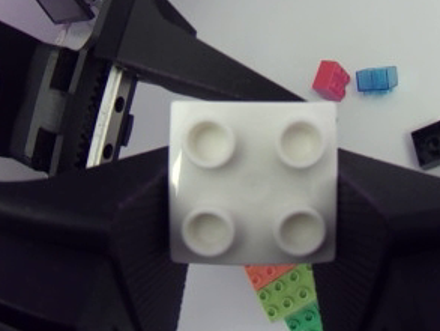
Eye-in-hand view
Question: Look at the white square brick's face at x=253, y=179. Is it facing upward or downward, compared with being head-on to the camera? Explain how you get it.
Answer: Normal (right, down, forward): x=-0.07, y=0.14, z=-0.99
Result: Down

